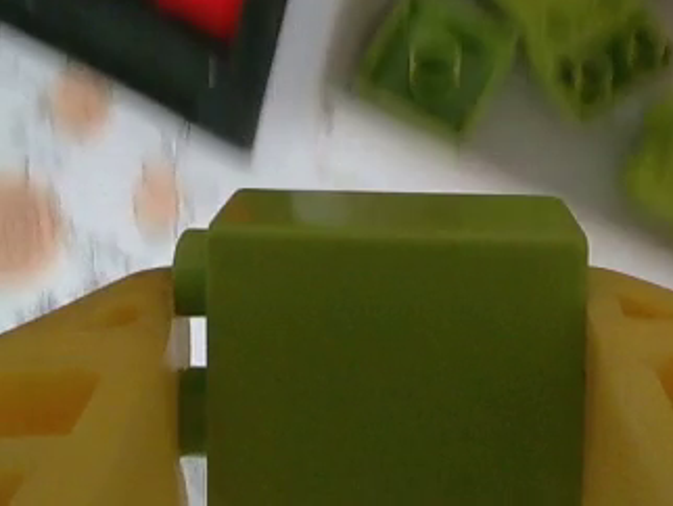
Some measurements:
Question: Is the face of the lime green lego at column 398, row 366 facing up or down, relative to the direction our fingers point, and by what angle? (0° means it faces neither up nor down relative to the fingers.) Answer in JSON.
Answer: {"direction": "up", "degrees": 23}

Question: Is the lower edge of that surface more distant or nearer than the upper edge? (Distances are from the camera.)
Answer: more distant

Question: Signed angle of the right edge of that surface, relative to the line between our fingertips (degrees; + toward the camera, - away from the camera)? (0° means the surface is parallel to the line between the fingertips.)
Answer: 1

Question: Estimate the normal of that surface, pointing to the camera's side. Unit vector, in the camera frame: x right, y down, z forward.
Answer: [-0.06, 0.33, -0.94]

